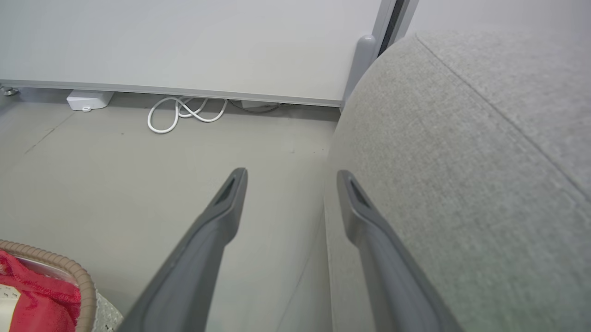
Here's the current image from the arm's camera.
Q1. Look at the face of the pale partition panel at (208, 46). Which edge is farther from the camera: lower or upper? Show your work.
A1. Normal (right, down, forward): x=0.00, y=0.73, z=-0.68
Result: lower

